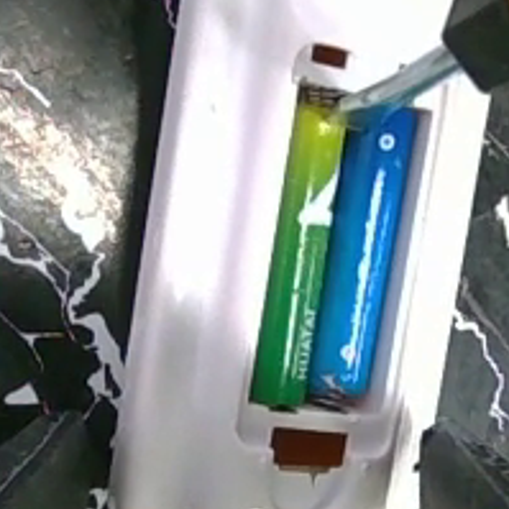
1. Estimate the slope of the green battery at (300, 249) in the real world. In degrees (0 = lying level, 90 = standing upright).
3°
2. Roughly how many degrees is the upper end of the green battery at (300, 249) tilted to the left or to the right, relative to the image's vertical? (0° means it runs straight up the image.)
right by 9°
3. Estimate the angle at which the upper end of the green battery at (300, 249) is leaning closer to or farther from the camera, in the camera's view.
closer by 5°
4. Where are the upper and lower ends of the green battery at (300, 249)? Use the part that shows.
(324, 87) and (276, 408)
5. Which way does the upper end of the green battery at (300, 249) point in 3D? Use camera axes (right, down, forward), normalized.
x=0.14, y=-0.99, z=-0.09
